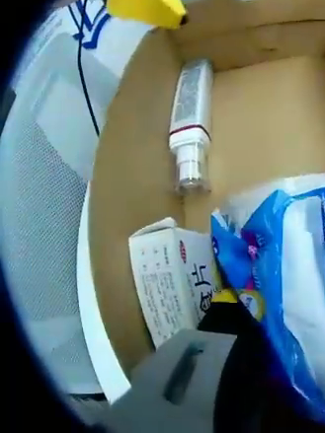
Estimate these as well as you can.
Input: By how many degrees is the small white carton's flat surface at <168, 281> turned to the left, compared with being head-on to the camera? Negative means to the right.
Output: 34
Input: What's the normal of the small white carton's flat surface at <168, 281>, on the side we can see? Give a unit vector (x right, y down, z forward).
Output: x=-0.56, y=-0.19, z=-0.81
